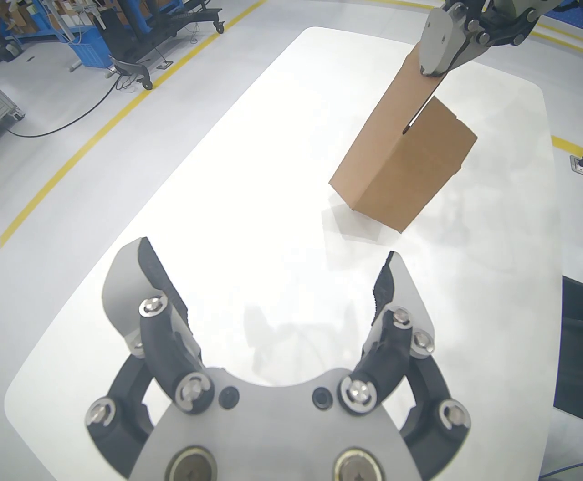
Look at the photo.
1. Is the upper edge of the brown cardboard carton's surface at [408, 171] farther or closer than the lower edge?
Closer
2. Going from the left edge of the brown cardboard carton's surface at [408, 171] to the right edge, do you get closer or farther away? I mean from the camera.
Farther away
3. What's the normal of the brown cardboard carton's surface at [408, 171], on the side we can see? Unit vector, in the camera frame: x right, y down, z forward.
(0.12, 0.55, -0.83)
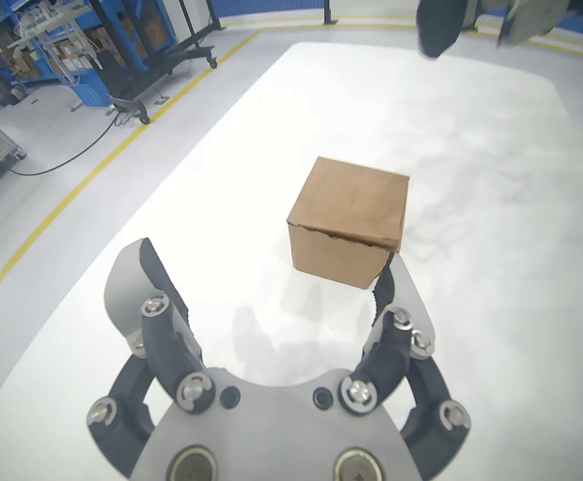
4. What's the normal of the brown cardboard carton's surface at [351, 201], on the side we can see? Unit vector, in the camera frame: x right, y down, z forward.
(-0.08, -0.55, -0.83)
